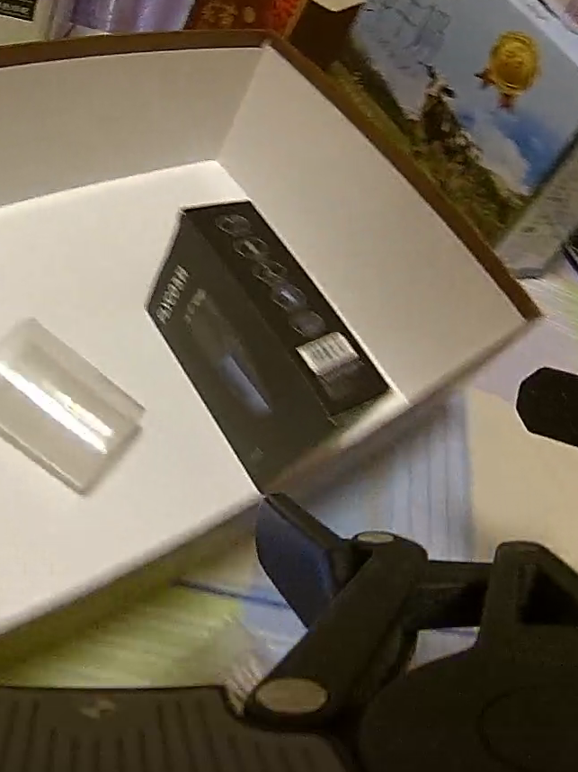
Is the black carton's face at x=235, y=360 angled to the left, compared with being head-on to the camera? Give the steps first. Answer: Normal (right, down, forward): x=-0.70, y=0.30, z=-0.64
Result: yes
